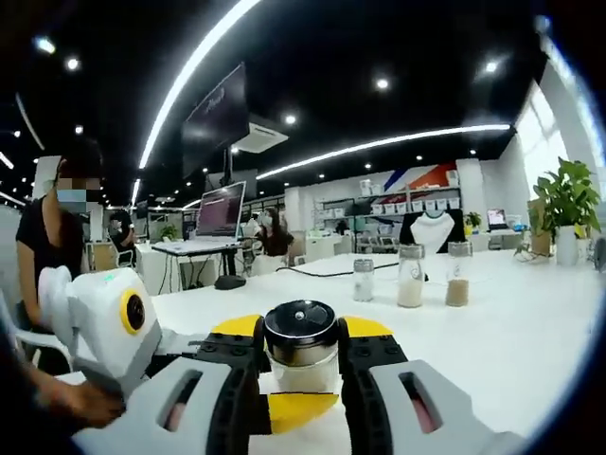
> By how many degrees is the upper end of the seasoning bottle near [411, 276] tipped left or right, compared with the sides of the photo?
4 degrees right
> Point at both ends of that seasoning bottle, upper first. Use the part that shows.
[412, 244] and [408, 307]
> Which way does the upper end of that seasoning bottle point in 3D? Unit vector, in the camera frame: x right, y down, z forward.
x=-0.02, y=-1.00, z=0.01
